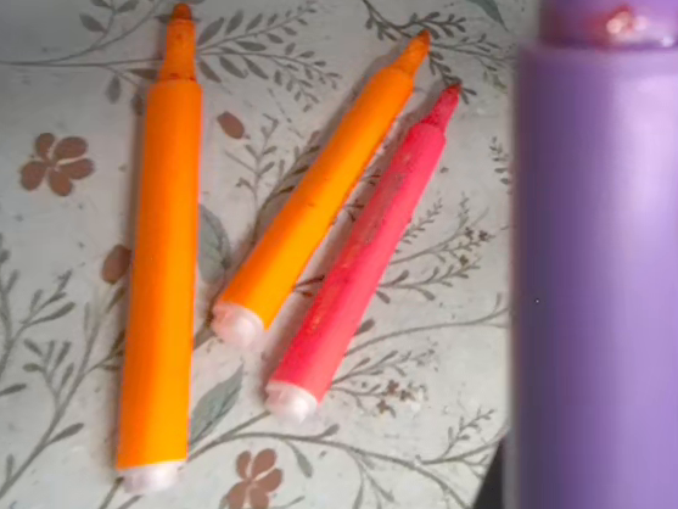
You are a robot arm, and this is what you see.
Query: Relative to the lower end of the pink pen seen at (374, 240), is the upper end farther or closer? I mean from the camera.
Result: farther
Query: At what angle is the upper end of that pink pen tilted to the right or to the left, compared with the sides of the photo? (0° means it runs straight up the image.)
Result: 28 deg to the right
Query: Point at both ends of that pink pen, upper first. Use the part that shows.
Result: (455, 85) and (280, 417)
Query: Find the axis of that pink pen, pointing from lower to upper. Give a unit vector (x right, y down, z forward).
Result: x=0.44, y=-0.79, z=0.42
